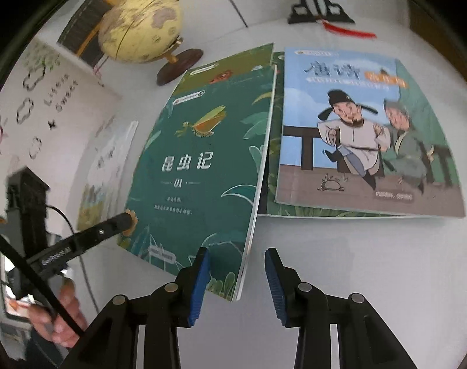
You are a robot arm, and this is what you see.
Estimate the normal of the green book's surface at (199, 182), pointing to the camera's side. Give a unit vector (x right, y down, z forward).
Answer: [-0.44, -0.36, -0.83]
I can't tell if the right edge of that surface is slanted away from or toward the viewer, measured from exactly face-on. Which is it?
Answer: Toward the viewer.
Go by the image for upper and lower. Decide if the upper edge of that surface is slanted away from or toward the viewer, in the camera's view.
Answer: Away from the viewer.
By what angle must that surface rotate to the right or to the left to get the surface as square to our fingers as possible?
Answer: Turn it to the right by 29 deg.
